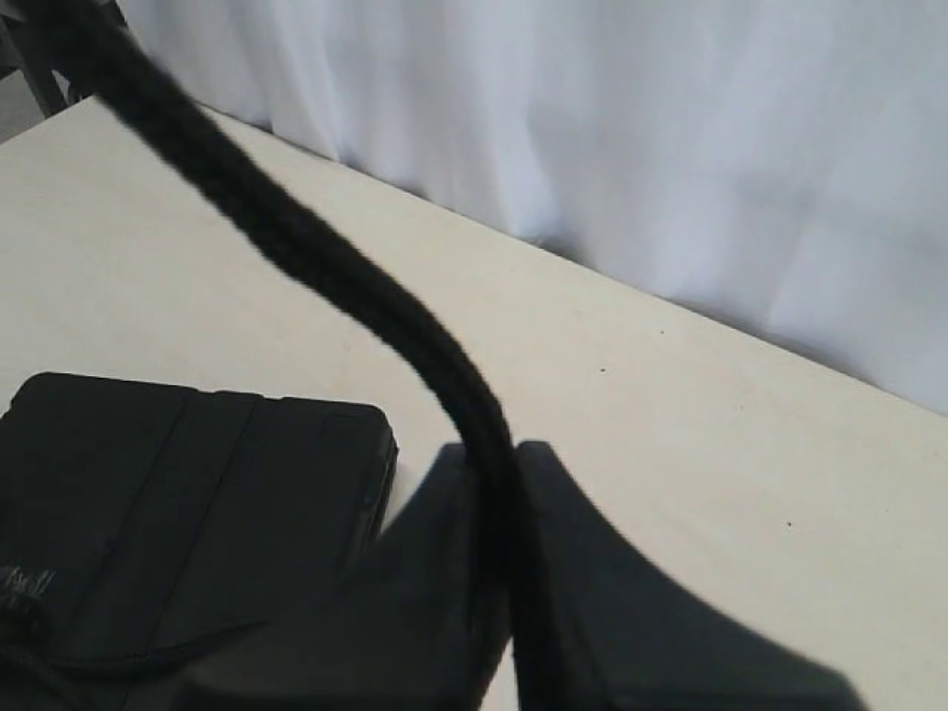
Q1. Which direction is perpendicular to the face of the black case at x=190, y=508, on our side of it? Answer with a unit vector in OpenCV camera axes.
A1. (-0.03, -0.66, -0.75)

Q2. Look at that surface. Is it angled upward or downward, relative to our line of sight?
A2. Up

